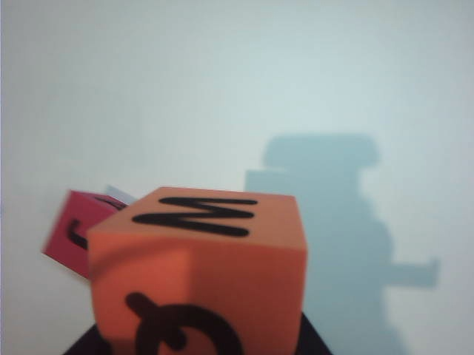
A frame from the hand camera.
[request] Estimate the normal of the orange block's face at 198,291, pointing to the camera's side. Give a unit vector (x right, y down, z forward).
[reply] [-0.07, 0.14, -0.99]
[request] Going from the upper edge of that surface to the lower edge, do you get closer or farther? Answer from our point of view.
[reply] farther
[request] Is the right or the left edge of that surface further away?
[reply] left
